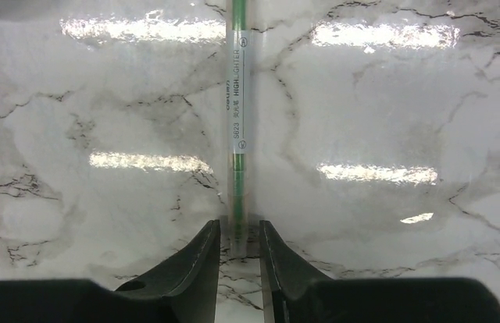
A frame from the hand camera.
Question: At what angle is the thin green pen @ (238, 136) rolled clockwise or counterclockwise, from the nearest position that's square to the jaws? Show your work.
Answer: Ends: upper (238, 0); lower (238, 257)
Axis, lower to upper (right, down, forward): (0.01, -0.97, -0.23)
Fingers: (0.00, -0.70, 0.71)
Result: 2 degrees clockwise

